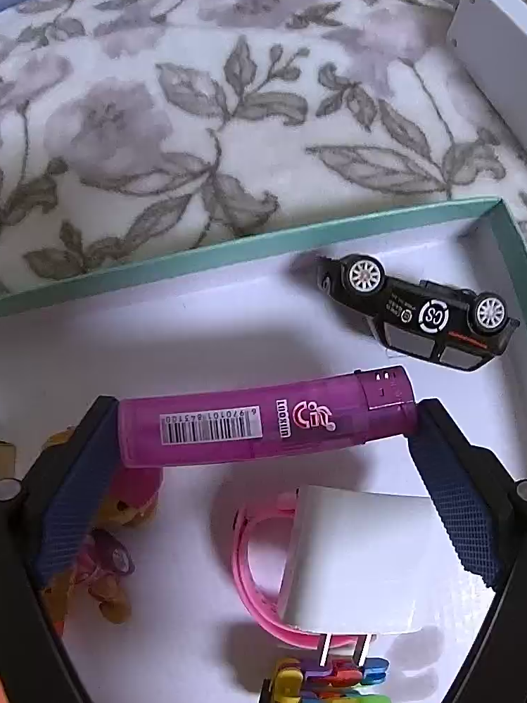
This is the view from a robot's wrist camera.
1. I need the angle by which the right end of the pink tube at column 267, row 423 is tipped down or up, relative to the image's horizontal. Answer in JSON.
{"direction": "up", "degrees": 7}
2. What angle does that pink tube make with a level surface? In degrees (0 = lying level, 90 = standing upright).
2 degrees.
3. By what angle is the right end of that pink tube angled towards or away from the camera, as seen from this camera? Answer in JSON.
{"direction": "towards", "degrees": 1}
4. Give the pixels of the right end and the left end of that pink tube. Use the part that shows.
column 414, row 400 and column 119, row 435
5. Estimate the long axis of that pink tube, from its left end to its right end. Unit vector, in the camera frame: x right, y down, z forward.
(0.99, -0.12, 0.00)
